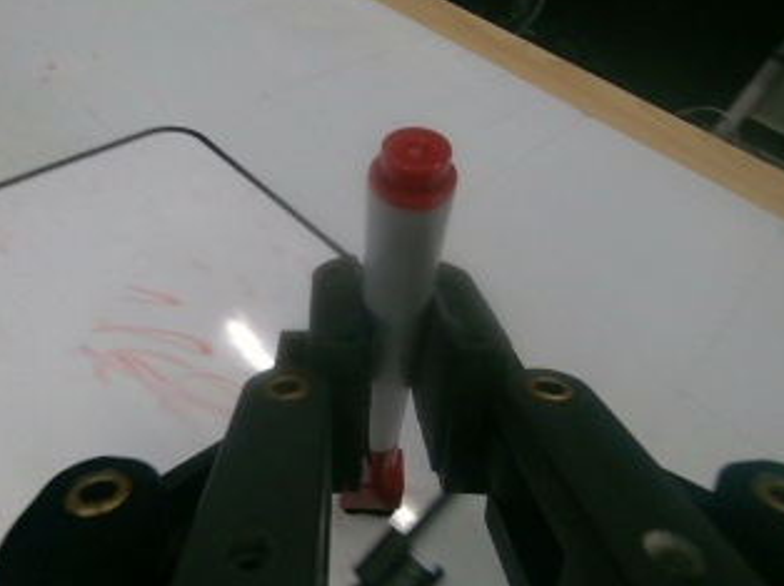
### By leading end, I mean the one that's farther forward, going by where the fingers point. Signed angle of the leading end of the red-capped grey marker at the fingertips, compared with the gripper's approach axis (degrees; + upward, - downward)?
-66

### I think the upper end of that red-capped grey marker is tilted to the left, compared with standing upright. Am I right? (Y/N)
Y

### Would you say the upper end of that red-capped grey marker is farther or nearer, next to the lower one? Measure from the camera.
nearer

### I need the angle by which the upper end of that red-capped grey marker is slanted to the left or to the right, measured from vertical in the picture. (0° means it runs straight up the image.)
right by 5°

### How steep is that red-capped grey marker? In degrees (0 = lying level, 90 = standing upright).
79°

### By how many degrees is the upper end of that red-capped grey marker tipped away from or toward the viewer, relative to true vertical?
away by 4°

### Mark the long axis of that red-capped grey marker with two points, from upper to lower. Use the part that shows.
column 415, row 127 and column 378, row 516

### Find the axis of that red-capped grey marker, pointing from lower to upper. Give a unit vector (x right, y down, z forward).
x=0.06, y=-0.75, z=-0.66

